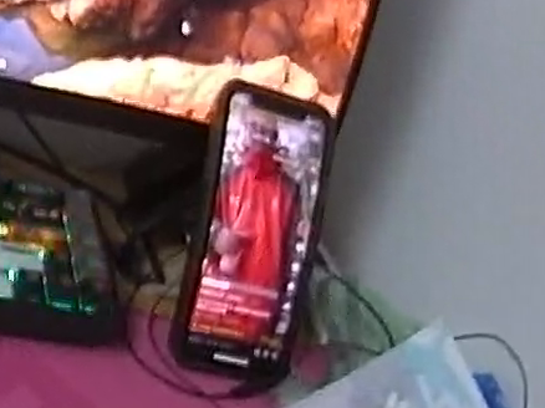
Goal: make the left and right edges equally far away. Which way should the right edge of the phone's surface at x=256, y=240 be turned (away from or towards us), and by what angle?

Turn it 27 deg towards us.

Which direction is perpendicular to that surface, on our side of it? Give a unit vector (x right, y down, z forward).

[0.46, 0.12, -0.88]

